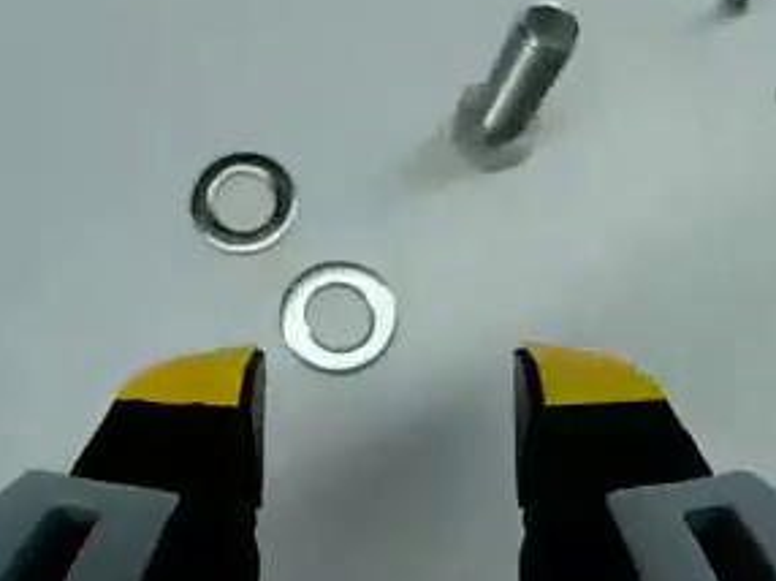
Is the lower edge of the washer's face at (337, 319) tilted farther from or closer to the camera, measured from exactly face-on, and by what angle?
closer to the camera by 8 degrees

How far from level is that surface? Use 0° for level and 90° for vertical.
0 degrees

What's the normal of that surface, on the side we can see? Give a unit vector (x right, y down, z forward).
(0.10, -0.18, -0.98)

